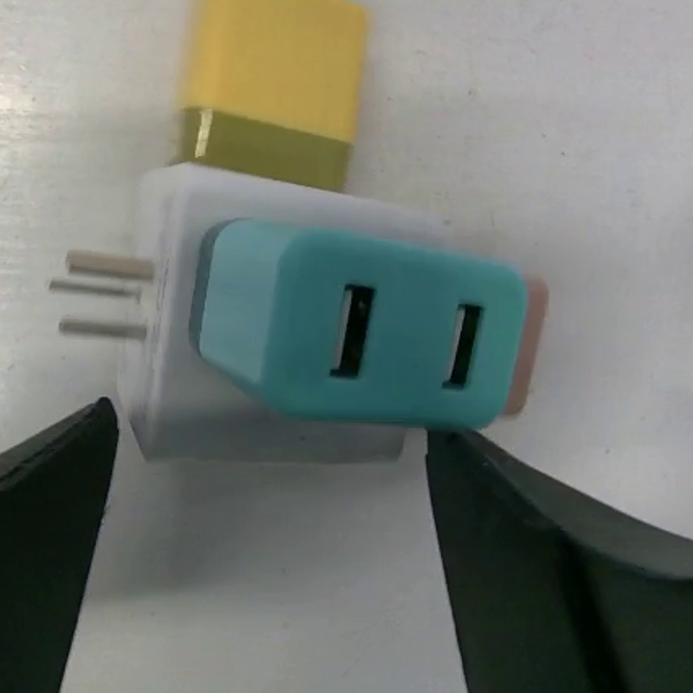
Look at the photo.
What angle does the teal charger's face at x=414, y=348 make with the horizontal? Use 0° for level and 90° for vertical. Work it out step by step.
Normal (right, down, forward): (0.36, 0.19, -0.91)
Up: (0.34, 0.20, -0.92)
Result: 1°
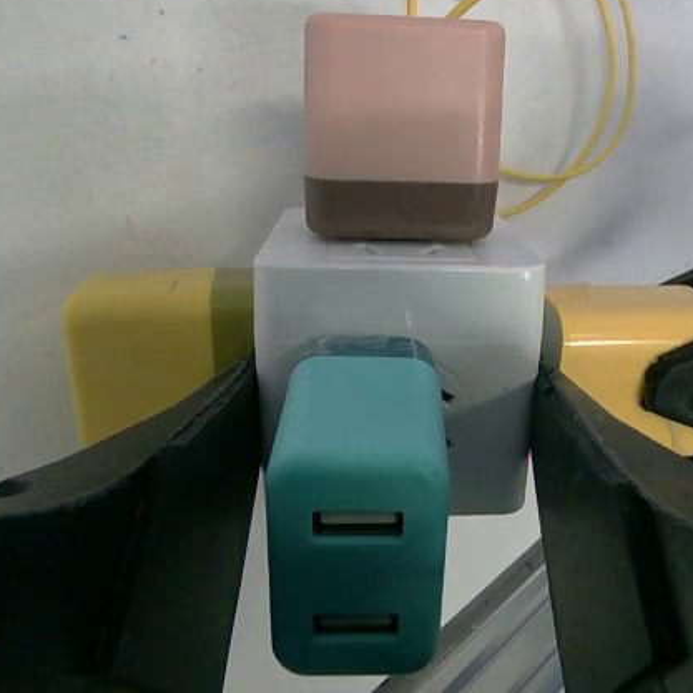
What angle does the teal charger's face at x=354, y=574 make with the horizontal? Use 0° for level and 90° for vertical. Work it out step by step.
Normal (right, down, forward): (-0.05, 0.37, -0.93)
Up: (0.58, 0.09, -0.81)
Result: 41°
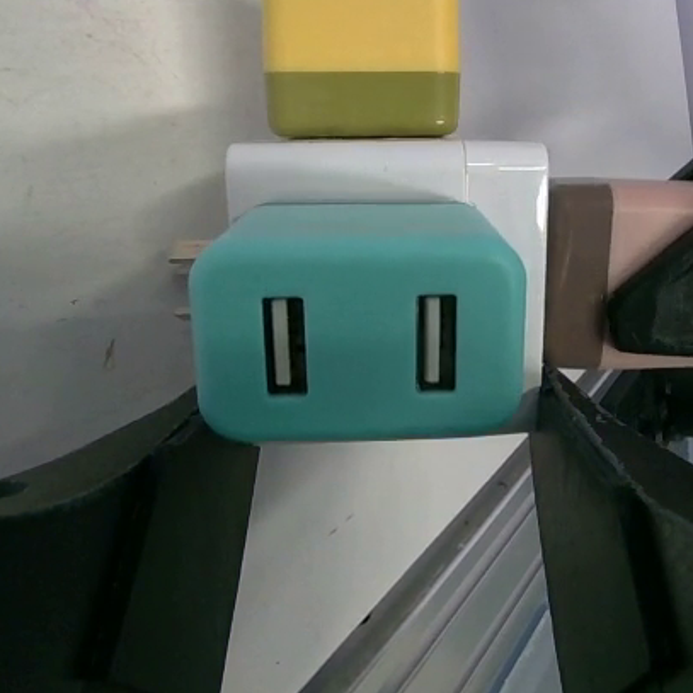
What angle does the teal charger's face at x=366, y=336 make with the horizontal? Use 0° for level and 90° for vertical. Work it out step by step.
Normal (right, down, forward): (-0.04, 0.24, -0.97)
Up: (0.74, 0.01, -0.67)
Result: 52°
